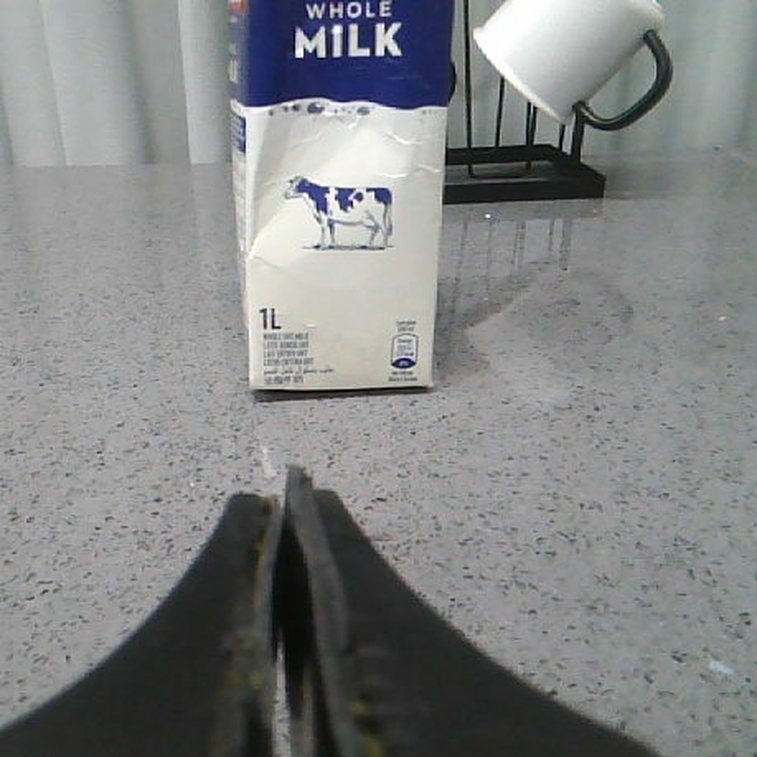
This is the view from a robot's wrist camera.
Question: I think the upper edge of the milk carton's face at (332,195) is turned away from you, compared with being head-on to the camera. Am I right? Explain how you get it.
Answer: Normal (right, down, forward): (0.11, 0.42, -0.90)
Result: no

